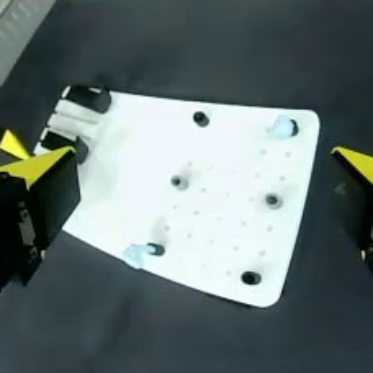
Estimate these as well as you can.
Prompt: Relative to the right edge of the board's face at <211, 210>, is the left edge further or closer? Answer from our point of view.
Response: Further.

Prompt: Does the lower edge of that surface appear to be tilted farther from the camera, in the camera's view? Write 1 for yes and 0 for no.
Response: 0

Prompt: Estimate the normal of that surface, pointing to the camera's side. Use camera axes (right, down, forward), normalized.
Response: [-0.42, -0.28, -0.86]

